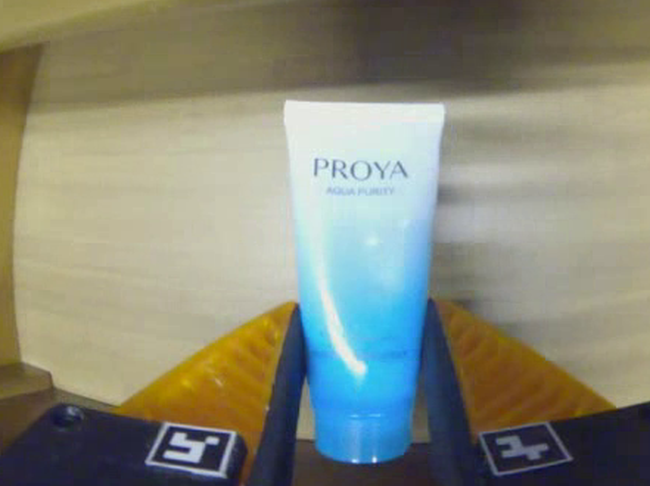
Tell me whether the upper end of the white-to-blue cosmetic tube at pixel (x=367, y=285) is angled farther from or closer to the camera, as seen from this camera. closer
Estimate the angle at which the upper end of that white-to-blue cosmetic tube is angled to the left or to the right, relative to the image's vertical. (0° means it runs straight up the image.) right by 3°
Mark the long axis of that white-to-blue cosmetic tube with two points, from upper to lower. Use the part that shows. (x=378, y=101) and (x=356, y=462)
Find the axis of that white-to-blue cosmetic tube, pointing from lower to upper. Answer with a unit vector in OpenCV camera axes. [0.04, -0.98, -0.20]
